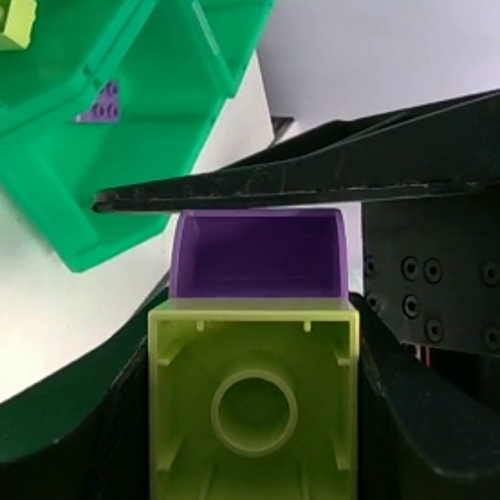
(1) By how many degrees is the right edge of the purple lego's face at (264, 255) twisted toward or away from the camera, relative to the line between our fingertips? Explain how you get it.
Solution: Normal (right, down, forward): x=-0.12, y=-0.22, z=-0.97
Line between the fingertips: x=1.00, y=0.01, z=-0.06
Result: 4 deg toward
